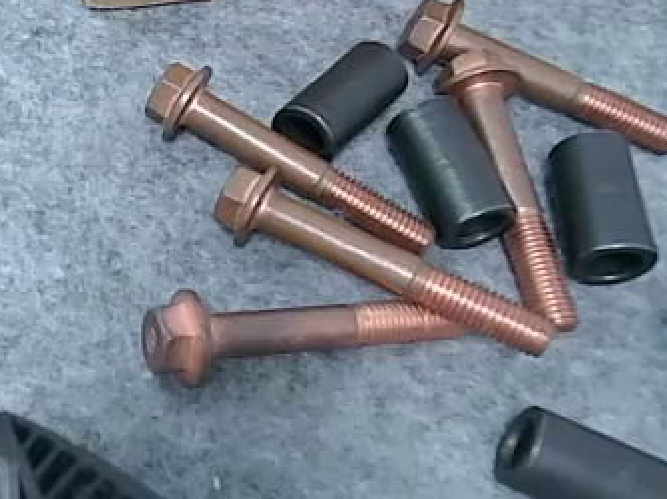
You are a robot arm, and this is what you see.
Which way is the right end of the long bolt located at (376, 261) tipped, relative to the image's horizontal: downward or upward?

Down

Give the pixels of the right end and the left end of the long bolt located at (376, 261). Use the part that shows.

(548, 343) and (223, 189)

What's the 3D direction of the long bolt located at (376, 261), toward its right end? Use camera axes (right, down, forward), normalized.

x=0.89, y=0.45, z=-0.02

